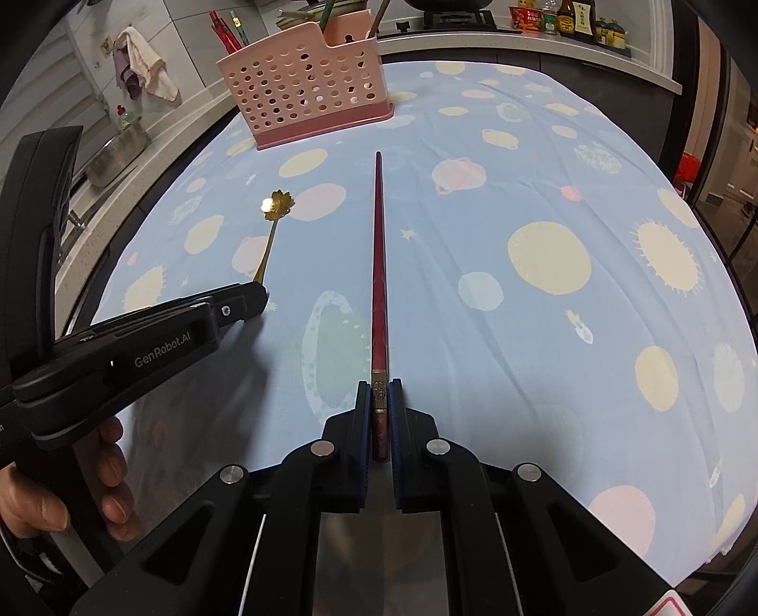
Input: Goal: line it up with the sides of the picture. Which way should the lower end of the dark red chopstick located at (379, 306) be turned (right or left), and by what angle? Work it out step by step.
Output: Ends: lower (380, 461); upper (378, 151)
Result: 0°
